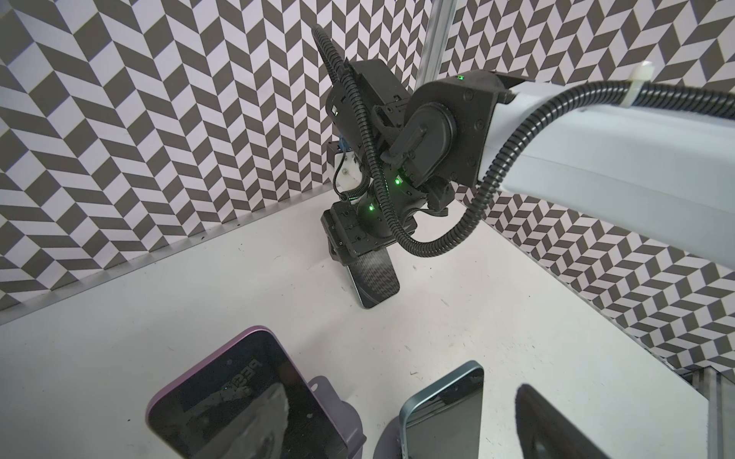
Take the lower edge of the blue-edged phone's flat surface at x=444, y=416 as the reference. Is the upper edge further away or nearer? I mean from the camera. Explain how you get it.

Normal (right, down, forward): [0.40, 0.26, -0.88]
Result: nearer

